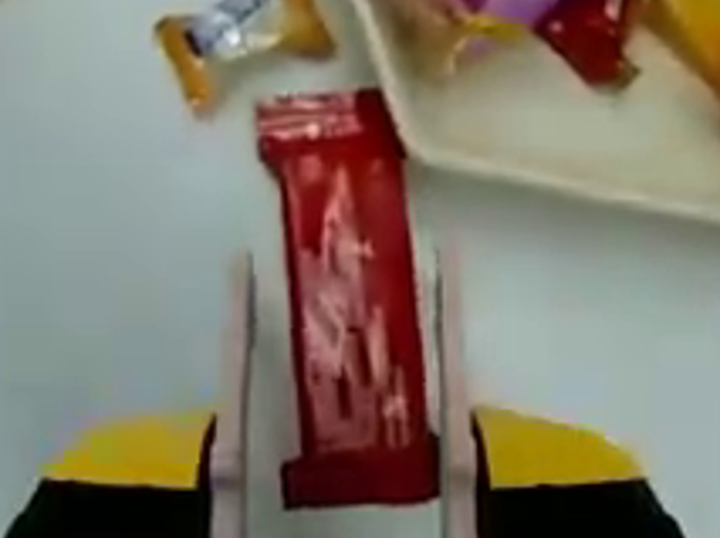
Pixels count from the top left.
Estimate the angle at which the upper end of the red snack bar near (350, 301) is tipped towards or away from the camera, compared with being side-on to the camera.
away by 9 degrees
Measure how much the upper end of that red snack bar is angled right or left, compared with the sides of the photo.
left by 7 degrees
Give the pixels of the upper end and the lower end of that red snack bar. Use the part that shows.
(324, 94) and (378, 507)
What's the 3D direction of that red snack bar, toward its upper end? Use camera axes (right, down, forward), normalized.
x=-0.13, y=-0.97, z=0.19
